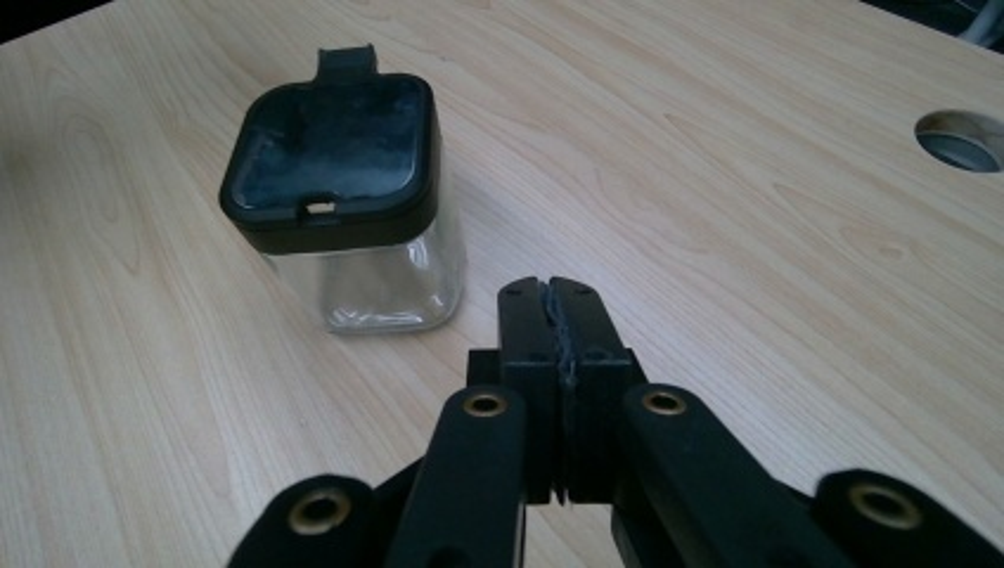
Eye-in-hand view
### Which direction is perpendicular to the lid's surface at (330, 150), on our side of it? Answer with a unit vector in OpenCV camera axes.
[-0.08, -0.53, -0.84]

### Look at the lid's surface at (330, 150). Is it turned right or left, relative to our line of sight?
left

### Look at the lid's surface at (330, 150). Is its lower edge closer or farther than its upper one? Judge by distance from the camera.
closer

